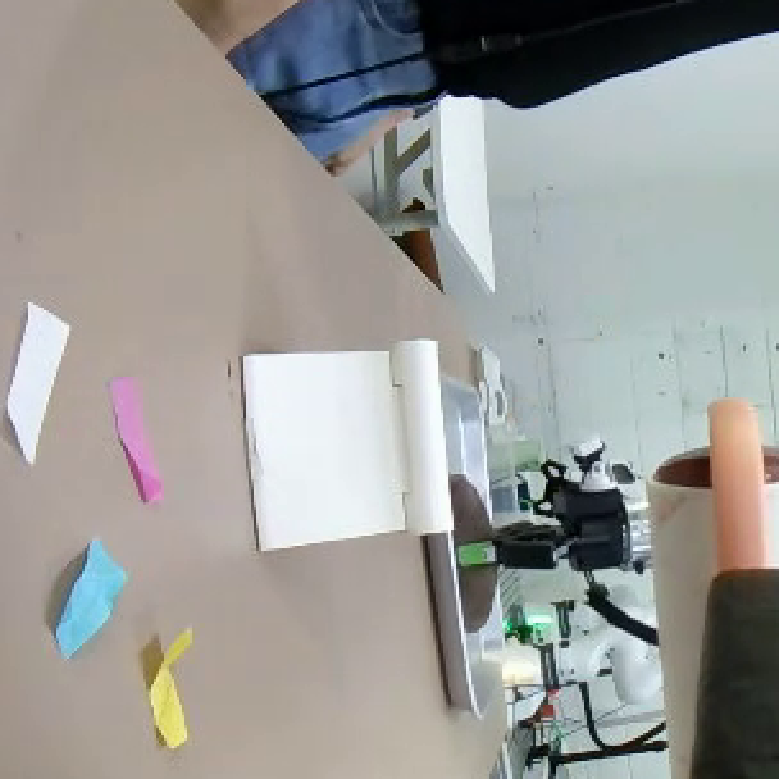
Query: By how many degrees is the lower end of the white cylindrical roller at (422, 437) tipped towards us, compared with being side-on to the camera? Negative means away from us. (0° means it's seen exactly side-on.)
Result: 3
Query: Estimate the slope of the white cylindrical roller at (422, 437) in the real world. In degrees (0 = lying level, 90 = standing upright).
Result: 1°.
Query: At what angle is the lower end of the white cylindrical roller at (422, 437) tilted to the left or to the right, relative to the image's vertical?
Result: 5° to the right.
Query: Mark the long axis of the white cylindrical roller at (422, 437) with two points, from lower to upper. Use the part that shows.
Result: (431, 533) and (415, 340)
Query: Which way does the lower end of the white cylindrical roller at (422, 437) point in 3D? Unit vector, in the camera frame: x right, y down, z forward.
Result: [0.08, 0.99, -0.11]
